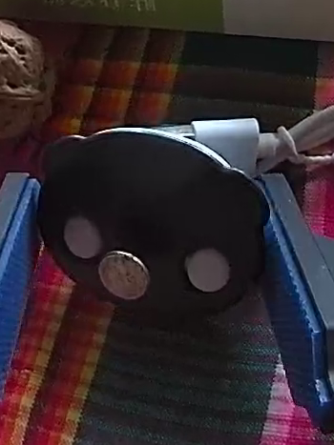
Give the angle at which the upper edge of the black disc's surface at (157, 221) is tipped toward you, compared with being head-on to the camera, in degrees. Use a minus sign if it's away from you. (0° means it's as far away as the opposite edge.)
25
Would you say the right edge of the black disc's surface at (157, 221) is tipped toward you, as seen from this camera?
yep
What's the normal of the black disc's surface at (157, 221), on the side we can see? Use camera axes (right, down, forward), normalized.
(-0.27, 0.41, -0.87)
